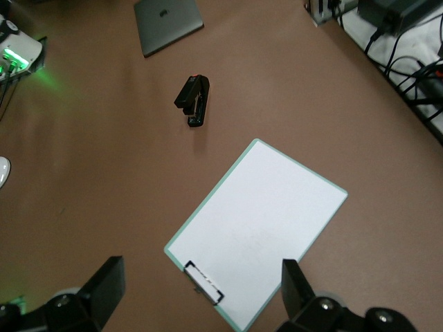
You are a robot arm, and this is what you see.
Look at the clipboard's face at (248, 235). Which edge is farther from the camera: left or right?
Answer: left
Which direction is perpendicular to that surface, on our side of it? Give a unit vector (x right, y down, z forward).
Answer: x=-0.33, y=-0.41, z=-0.85
